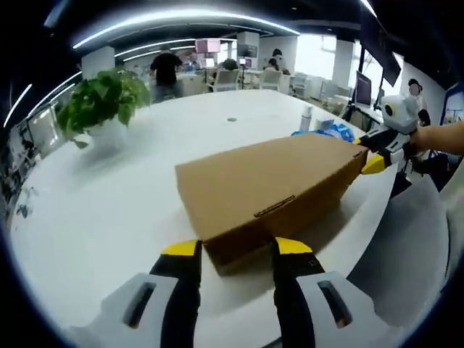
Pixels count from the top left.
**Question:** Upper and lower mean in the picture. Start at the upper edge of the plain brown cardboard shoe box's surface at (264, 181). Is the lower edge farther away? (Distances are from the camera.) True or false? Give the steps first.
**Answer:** Normal (right, down, forward): x=-0.10, y=-0.87, z=-0.49
Result: false

